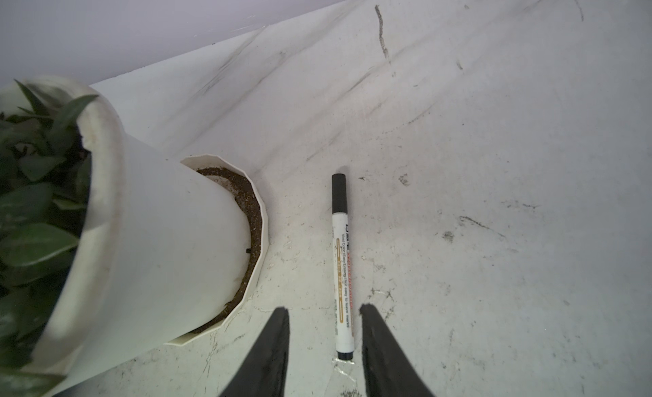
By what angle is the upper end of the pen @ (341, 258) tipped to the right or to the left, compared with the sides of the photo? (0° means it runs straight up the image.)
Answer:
2 degrees to the left.
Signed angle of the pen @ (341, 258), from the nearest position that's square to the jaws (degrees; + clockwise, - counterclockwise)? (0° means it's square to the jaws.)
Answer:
-1
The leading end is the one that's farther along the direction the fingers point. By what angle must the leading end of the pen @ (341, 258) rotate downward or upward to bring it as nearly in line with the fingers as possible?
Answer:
Turn it 48 degrees downward.
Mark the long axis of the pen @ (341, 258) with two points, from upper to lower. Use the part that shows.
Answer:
(338, 174) and (345, 361)
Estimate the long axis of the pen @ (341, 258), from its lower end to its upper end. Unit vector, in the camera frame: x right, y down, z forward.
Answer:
(-0.03, -0.98, 0.22)
